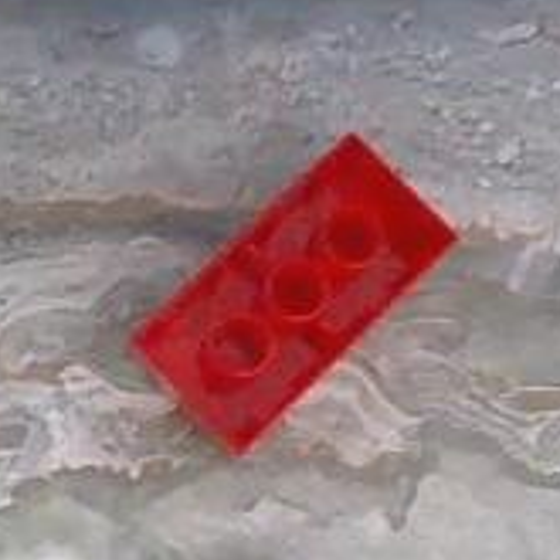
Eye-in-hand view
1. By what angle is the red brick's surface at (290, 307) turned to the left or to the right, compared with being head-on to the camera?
Right by 7°.
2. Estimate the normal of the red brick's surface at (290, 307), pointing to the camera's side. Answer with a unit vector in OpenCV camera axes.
x=0.12, y=-0.12, z=-0.99
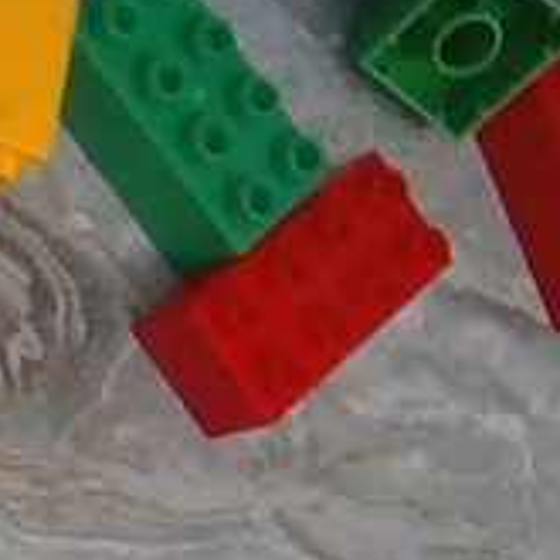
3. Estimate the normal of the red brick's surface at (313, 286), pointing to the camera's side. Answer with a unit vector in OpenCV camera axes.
x=0.65, y=-0.23, z=-0.72
